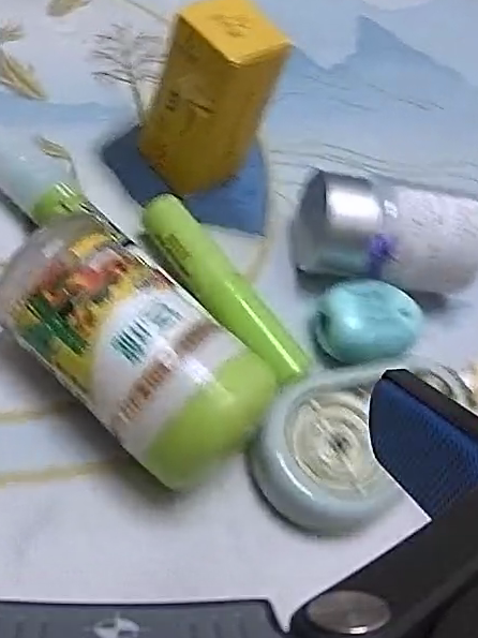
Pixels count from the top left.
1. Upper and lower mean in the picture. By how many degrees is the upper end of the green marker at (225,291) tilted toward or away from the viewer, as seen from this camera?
Away by 18 deg
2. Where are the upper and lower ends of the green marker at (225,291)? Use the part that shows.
(149,204) and (301,378)
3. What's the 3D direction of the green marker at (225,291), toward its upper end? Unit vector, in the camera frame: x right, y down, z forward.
[-0.63, -0.73, 0.27]
